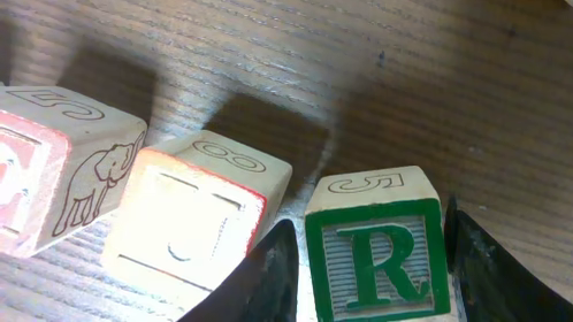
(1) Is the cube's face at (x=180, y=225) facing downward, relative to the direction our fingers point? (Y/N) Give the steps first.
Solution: Normal (right, down, forward): x=-0.19, y=0.20, z=-0.96
Fingers: x=0.19, y=-0.52, z=0.83
Result: N
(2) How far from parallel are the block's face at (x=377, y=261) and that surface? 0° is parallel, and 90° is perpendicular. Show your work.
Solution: Normal (right, down, forward): x=-0.19, y=0.20, z=-0.96
Other normal: x=-0.19, y=0.20, z=-0.96
Result: 1°
